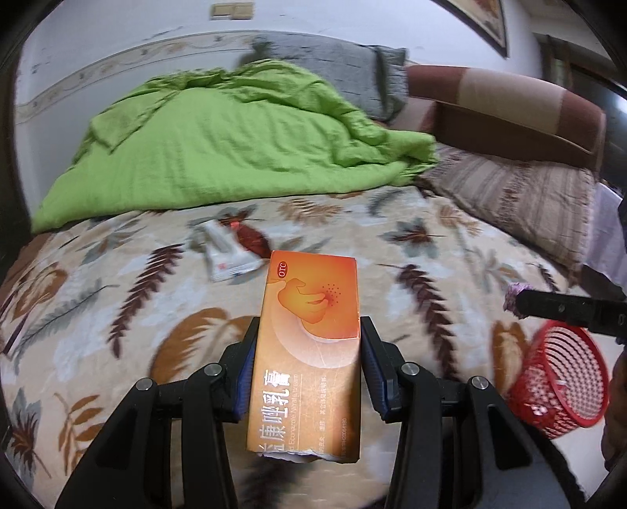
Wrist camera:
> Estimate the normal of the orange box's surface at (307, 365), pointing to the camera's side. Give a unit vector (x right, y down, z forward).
[0.16, -0.61, -0.77]
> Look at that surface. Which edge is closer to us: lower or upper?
lower
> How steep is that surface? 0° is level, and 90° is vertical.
19 degrees
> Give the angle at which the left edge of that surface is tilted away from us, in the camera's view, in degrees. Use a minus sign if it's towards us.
-8
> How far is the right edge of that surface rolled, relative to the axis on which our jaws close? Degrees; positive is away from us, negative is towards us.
8
